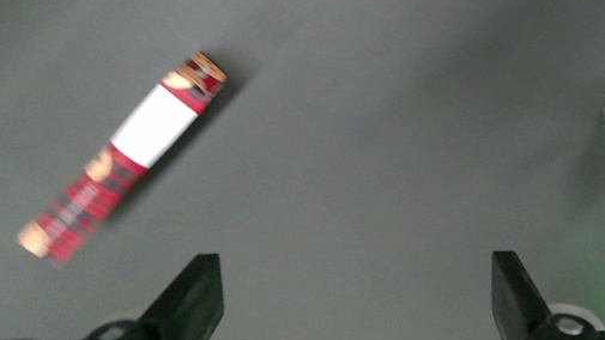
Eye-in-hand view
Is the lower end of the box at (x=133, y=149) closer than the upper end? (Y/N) N
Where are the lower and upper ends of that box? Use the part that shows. (x=35, y=255) and (x=213, y=61)
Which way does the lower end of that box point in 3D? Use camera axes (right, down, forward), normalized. x=-0.66, y=0.68, z=0.32
